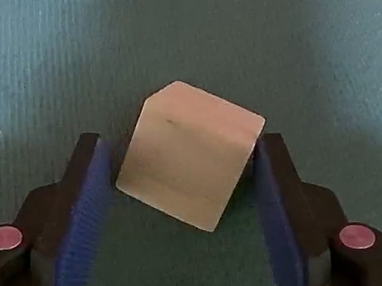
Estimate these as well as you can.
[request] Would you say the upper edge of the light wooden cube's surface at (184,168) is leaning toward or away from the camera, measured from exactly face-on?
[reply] toward
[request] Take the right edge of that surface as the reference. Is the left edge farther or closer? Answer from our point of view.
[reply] farther
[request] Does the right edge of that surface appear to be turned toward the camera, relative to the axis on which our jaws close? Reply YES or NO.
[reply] YES
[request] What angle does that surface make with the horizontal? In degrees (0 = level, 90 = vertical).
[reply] 49 degrees
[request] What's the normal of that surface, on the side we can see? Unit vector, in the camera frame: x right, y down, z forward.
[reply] (-0.30, 0.36, -0.88)
